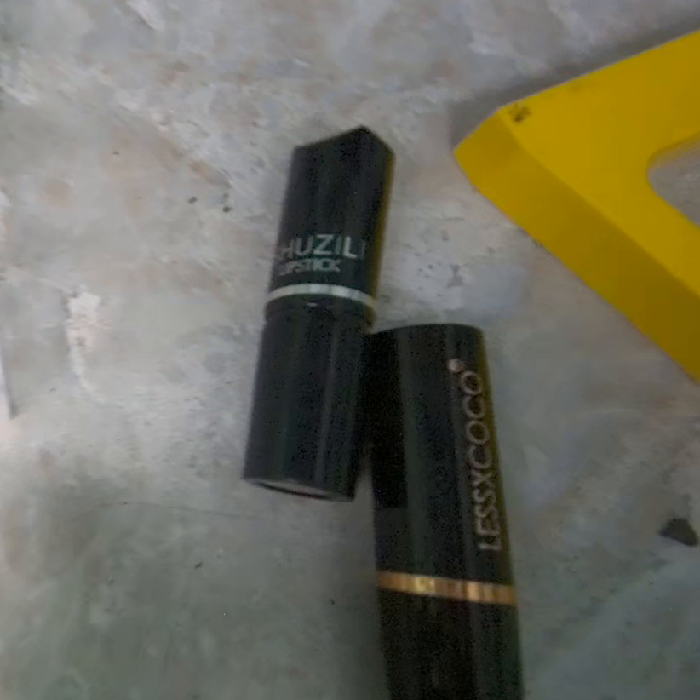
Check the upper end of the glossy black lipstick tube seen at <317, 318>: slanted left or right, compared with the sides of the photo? right
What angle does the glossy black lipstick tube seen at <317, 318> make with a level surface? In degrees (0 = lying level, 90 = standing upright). 1 deg
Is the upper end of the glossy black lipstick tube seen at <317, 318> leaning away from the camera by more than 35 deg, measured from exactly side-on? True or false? false
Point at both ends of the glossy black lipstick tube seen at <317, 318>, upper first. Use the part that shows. <348, 129> and <289, 492>
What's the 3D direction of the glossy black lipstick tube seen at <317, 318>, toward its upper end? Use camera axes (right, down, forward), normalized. [0.12, -0.97, 0.20]
